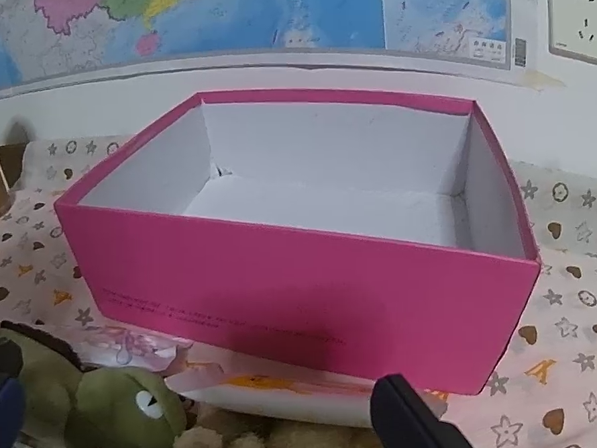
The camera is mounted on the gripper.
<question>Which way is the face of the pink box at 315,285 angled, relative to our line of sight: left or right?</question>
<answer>Left.</answer>
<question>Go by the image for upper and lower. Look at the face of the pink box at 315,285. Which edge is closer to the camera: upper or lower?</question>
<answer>Upper.</answer>
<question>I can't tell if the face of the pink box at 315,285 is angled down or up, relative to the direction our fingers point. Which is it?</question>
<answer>Down.</answer>
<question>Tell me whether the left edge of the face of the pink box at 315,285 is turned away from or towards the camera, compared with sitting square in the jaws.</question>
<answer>Away.</answer>
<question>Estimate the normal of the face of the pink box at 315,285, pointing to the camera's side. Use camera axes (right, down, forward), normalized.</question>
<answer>(-0.25, 0.54, -0.80)</answer>
